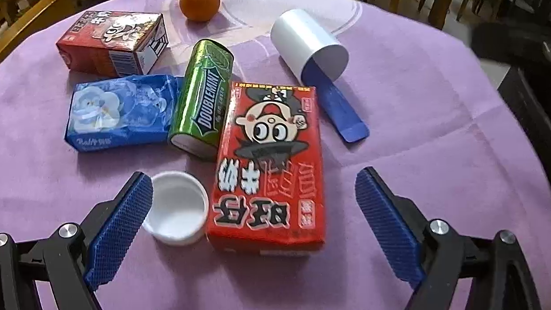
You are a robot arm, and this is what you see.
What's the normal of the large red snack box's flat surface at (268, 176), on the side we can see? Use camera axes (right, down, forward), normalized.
[0.10, -0.47, -0.88]
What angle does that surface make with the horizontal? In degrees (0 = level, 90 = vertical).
3°
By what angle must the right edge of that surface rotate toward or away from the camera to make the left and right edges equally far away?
turn it 5° toward the camera
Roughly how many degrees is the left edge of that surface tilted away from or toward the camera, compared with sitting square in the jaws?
1° toward
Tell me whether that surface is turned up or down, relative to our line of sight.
up
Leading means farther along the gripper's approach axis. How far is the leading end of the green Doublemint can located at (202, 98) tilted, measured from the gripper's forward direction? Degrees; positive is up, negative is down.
37
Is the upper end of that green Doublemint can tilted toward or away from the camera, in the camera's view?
away
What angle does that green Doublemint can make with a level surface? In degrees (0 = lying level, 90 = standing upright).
3°
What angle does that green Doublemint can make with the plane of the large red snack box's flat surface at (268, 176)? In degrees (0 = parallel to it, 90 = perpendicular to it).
2°
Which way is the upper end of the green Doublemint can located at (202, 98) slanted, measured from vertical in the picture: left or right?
right
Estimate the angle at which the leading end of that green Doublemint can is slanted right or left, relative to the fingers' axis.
5° right
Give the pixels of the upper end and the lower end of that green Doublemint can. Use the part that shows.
(216, 41) and (189, 156)
